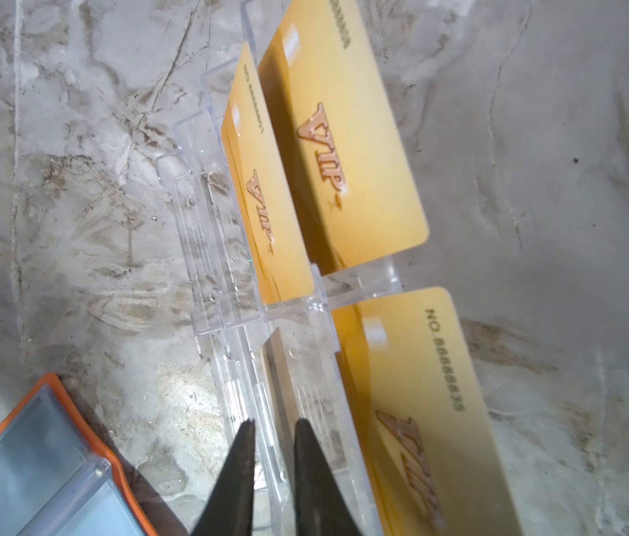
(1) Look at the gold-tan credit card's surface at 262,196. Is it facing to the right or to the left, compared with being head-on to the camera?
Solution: left
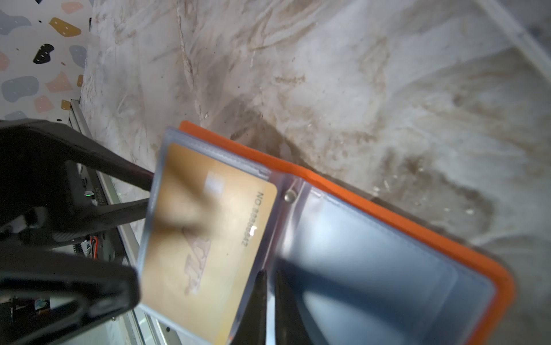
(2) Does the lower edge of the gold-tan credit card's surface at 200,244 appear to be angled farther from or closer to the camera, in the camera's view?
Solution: farther
